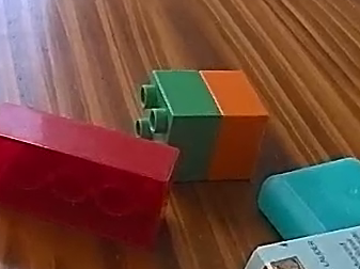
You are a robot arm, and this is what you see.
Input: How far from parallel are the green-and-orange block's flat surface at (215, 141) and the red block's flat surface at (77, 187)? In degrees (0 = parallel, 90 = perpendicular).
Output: 27 deg
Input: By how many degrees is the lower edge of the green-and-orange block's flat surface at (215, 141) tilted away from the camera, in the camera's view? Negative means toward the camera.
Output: 37
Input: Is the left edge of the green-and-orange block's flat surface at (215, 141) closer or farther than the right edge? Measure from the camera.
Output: closer
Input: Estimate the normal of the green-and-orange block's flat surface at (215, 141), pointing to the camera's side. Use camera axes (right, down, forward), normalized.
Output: x=0.25, y=0.57, z=-0.78
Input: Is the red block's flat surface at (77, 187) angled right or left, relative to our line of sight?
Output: left
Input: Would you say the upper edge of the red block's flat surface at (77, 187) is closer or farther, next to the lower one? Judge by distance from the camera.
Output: closer
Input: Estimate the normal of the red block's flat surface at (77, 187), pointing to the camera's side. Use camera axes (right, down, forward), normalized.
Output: x=-0.21, y=0.56, z=-0.80
